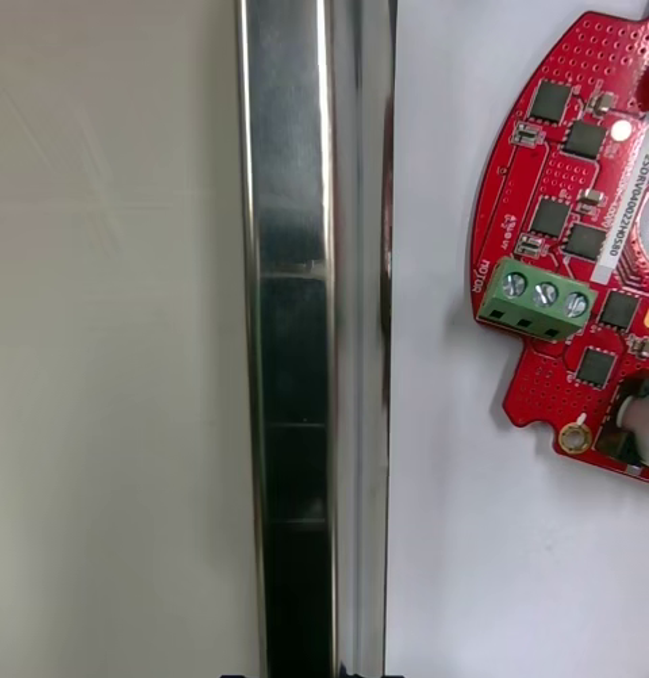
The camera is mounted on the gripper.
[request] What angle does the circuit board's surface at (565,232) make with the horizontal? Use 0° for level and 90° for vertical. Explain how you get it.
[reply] Normal (right, down, forward): x=-0.04, y=0.04, z=-1.00
Up: x=-0.05, y=0.05, z=-1.00
Result: 1°
